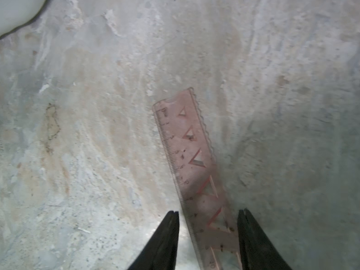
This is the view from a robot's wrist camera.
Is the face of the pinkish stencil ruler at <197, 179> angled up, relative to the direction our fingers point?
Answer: Yes
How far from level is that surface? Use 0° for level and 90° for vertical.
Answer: 1°
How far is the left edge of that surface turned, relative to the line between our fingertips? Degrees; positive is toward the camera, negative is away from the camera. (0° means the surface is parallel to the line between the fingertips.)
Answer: -10
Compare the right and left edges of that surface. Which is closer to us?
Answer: Right
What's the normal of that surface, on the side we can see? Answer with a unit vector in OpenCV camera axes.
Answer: (-0.33, -0.04, -0.94)
